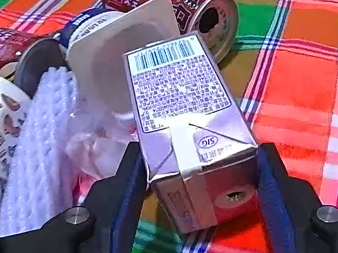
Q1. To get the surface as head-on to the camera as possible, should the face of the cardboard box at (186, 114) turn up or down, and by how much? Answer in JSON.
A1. {"turn": "down", "degrees": 34}

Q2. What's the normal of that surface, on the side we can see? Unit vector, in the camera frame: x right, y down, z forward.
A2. [-0.26, -0.52, -0.81]

